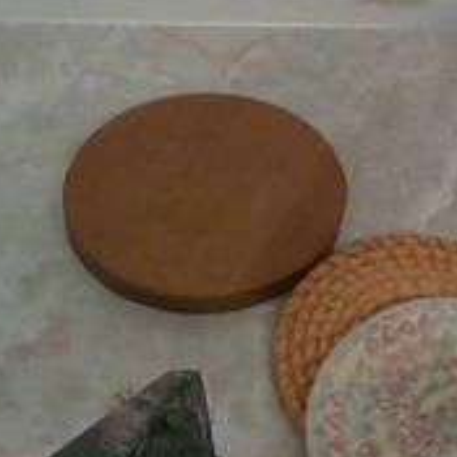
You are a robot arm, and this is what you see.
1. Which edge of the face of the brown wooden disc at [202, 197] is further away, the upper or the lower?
Upper.
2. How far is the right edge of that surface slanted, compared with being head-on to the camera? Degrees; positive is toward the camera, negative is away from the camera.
-1
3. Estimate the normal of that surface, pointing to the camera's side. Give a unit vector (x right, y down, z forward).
x=0.03, y=-0.64, z=-0.76
